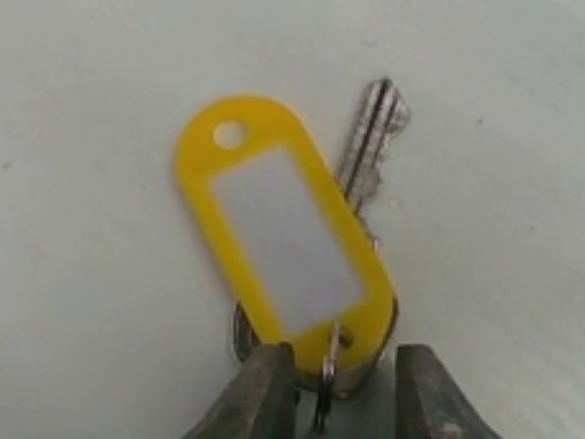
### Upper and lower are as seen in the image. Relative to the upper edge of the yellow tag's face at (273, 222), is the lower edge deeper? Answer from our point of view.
No.

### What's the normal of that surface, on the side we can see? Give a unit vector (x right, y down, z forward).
(-0.02, -0.34, -0.94)

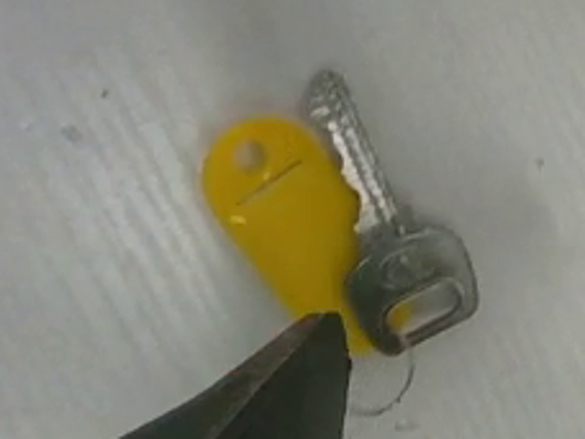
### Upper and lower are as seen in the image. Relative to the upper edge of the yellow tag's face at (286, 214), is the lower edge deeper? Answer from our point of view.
Yes.

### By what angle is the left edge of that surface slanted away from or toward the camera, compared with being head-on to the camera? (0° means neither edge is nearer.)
3° away.

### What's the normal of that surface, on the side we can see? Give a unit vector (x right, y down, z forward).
(-0.05, 0.18, -0.98)

